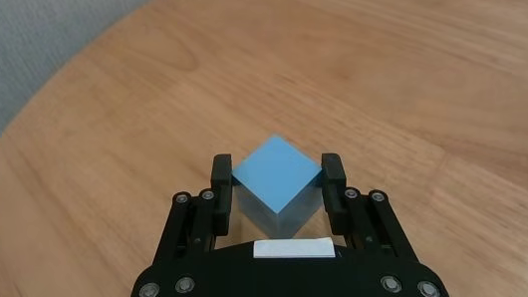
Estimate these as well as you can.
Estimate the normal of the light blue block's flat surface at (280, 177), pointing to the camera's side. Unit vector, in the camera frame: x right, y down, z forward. [-0.08, -0.60, -0.80]
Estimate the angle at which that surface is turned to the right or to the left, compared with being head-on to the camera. left by 3°
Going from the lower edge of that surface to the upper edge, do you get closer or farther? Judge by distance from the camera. farther
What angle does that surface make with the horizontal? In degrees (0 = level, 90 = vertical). 1°
